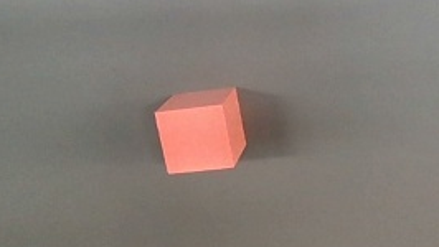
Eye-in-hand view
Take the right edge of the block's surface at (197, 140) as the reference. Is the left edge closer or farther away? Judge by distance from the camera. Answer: Farther away
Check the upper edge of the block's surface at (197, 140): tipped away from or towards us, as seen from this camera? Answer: Towards
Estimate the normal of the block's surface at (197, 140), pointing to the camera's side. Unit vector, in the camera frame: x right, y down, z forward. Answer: [-0.21, 0.31, -0.93]
